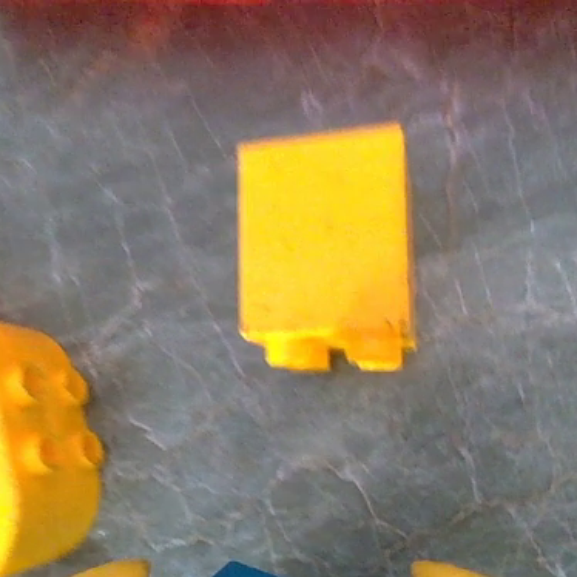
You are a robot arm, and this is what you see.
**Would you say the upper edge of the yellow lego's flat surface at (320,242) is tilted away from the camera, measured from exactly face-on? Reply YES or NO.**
YES

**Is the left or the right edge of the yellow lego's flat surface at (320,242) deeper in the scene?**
the left edge

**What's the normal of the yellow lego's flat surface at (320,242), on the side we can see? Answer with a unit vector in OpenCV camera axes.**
(-0.26, -0.19, -0.95)

